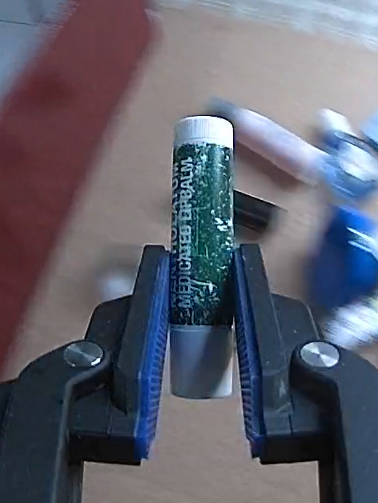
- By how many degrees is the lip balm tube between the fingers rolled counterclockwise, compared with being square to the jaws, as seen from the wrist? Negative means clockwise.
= -1
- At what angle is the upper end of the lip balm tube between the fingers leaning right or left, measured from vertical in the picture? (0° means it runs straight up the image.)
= 1 degree right
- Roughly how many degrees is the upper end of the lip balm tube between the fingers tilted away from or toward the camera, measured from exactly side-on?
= 5 degrees away
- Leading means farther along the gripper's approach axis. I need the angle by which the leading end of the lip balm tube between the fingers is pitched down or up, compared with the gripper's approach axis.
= 56 degrees up
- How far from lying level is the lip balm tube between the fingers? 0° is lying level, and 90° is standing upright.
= 15 degrees
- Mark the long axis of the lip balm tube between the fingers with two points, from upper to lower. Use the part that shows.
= column 204, row 115 and column 201, row 399
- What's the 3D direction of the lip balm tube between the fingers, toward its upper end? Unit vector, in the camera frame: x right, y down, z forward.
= (0.02, -1.00, 0.09)
